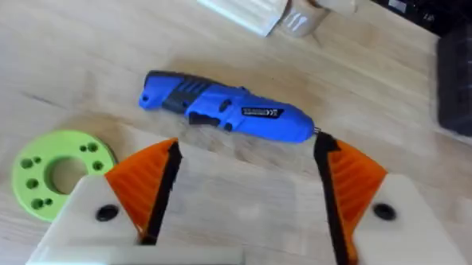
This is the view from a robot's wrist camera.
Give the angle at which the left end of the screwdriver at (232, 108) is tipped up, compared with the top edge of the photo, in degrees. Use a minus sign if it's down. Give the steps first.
Ends: left (143, 82); right (318, 134)
Result: 16

